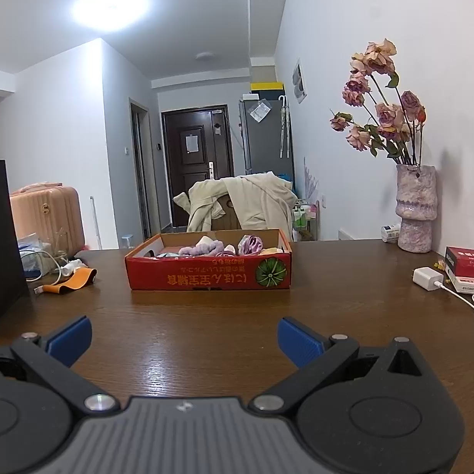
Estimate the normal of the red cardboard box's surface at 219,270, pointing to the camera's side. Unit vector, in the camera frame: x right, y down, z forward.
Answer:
(-0.04, 0.27, -0.96)
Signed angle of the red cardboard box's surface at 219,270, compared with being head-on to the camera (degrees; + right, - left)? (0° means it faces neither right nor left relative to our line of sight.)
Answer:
-7
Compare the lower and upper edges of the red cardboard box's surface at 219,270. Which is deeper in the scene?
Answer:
the lower edge
